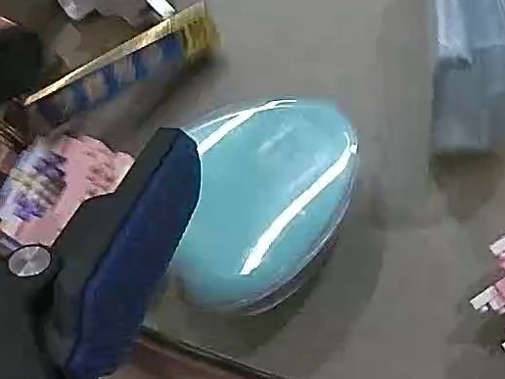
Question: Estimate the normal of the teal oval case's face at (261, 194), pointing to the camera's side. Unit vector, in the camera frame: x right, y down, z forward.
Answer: (-0.20, -0.43, -0.88)

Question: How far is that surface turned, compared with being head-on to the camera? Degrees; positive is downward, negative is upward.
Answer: -25

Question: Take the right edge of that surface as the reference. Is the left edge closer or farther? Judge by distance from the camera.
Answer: farther

